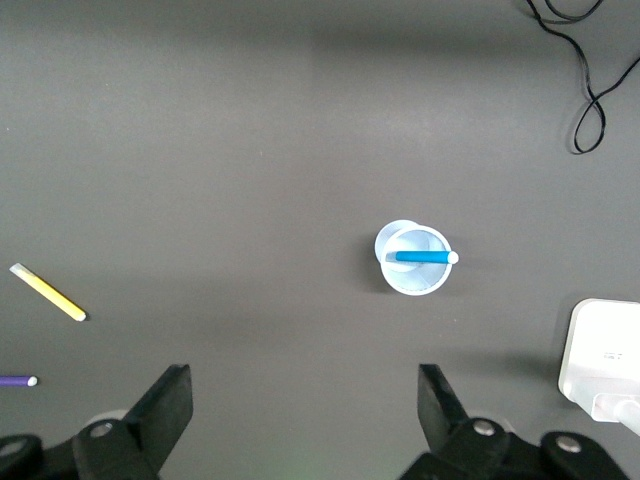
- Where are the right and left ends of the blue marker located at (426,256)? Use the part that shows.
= (458,257) and (395,256)
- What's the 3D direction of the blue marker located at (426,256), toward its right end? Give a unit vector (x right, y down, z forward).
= (0.68, -0.01, -0.73)
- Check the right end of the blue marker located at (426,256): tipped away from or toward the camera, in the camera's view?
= toward the camera
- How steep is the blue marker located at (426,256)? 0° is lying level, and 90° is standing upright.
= 45°
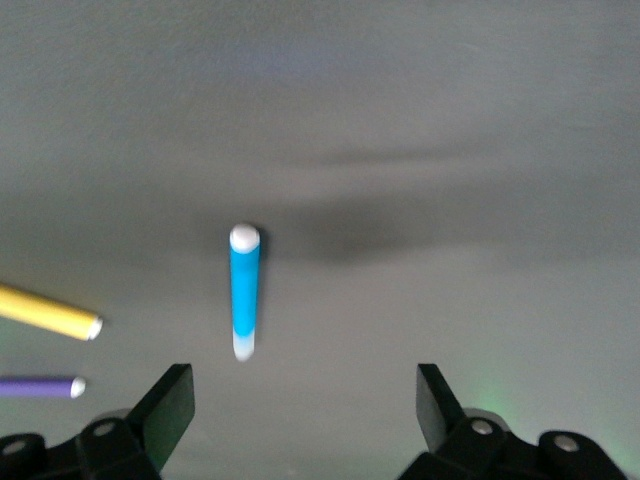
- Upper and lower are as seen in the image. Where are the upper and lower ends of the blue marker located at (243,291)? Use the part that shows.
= (245,224) and (242,360)
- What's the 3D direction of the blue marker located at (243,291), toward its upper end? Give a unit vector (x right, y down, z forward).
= (0.15, -0.66, -0.73)
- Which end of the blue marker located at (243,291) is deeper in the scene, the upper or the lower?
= the lower end
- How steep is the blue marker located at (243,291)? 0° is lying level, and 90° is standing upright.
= 1°
